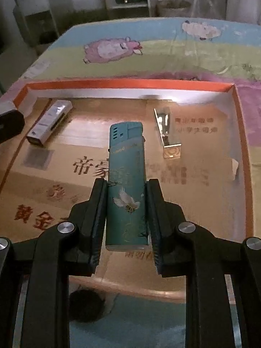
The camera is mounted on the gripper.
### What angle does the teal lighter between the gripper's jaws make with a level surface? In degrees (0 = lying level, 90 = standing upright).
2°

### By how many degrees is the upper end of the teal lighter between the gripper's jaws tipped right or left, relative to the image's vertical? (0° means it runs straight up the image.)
left by 1°

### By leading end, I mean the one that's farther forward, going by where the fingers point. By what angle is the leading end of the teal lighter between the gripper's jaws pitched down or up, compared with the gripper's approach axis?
up by 34°

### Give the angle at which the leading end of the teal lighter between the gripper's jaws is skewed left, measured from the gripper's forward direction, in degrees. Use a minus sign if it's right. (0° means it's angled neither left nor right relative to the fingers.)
1

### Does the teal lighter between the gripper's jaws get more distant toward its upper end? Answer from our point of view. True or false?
true

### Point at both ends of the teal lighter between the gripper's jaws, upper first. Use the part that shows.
(125, 121) and (127, 250)

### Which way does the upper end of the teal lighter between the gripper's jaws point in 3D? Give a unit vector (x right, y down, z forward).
x=-0.02, y=-0.87, z=0.49

